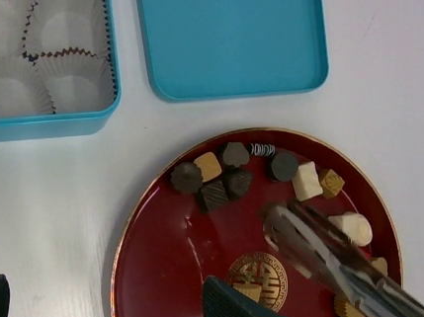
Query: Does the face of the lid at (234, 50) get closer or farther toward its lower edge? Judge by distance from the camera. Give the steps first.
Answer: Normal (right, down, forward): [0.43, -0.17, -0.89]
Result: closer
